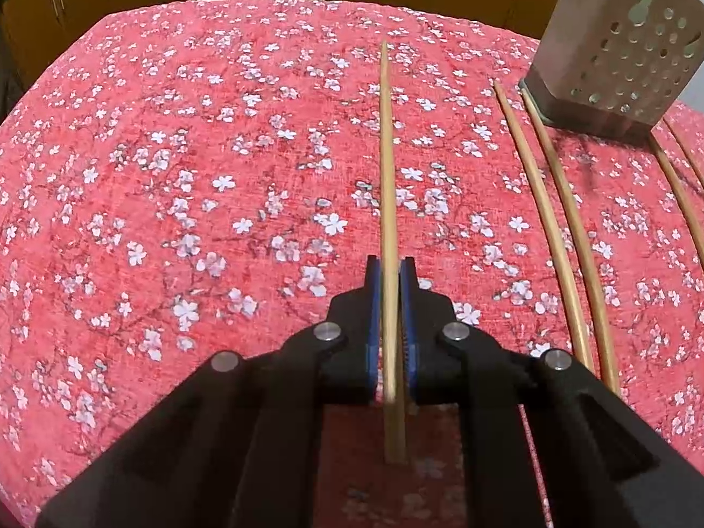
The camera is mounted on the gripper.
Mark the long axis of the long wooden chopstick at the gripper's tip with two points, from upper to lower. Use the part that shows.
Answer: (384, 40) and (395, 463)
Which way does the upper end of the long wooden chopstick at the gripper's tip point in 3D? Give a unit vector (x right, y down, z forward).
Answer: (0.05, -0.86, 0.52)
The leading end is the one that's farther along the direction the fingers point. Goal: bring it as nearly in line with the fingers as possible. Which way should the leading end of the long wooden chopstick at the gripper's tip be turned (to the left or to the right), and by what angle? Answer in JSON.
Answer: {"turn": "right", "degrees": 1}
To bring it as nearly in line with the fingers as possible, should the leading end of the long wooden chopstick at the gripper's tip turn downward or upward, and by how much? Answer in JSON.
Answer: {"turn": "down", "degrees": 30}
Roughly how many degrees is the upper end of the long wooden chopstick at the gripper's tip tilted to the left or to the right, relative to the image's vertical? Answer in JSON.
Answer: {"direction": "left", "degrees": 2}
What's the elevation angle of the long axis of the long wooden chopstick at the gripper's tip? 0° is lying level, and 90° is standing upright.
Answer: 6°
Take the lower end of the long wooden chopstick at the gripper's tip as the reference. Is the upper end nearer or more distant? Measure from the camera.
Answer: more distant
